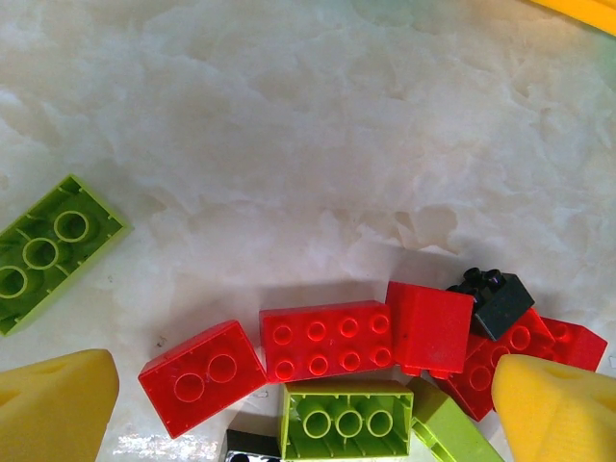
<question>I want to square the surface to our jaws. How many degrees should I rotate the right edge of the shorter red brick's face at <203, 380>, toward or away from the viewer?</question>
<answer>Turn it toward the viewer by 13°.</answer>
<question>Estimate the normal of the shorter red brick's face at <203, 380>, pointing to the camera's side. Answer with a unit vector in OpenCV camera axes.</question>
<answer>x=0.23, y=-0.05, z=-0.97</answer>
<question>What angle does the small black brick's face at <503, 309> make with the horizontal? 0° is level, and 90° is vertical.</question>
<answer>1°.</answer>
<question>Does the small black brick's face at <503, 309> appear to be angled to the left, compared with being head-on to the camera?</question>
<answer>No.</answer>
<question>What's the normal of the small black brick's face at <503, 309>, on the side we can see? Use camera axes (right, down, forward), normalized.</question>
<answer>x=0.23, y=-0.05, z=-0.97</answer>
